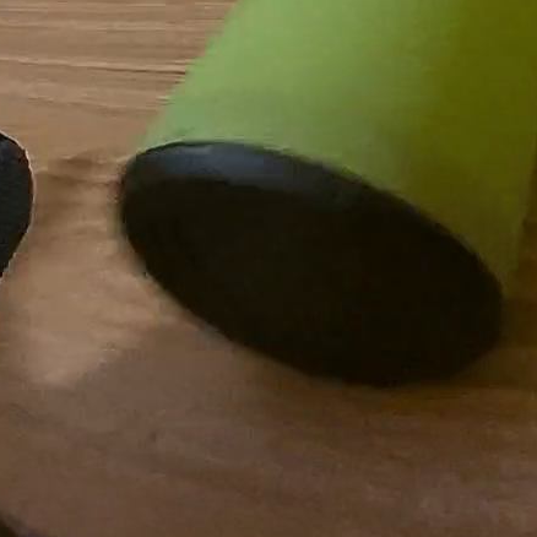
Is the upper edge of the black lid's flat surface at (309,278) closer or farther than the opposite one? Closer.
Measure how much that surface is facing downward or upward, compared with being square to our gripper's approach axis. Downward by 15°.
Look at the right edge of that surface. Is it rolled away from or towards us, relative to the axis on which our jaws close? Towards us.
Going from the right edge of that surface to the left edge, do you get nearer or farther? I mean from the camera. Farther.
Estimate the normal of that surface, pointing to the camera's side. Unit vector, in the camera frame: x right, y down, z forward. (-0.31, 0.80, -0.52)
